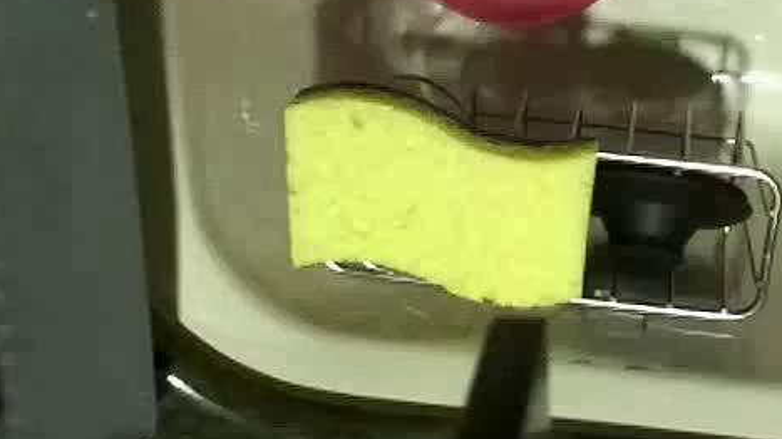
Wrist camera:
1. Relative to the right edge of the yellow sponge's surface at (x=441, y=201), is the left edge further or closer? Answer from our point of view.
further
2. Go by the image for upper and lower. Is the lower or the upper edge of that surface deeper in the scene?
the lower edge
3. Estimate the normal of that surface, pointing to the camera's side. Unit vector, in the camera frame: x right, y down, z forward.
(-0.20, 0.51, -0.84)
